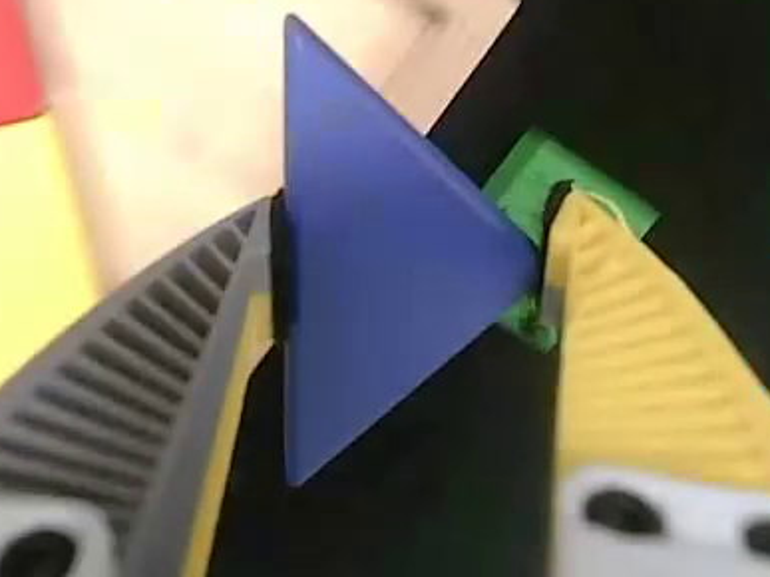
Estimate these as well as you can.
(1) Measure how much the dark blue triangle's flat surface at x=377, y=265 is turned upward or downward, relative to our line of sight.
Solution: 30° down
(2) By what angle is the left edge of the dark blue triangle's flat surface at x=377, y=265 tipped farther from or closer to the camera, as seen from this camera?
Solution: 2° closer
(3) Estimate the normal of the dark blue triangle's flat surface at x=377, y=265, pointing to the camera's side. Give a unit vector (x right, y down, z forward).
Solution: [0.03, 0.52, -0.85]
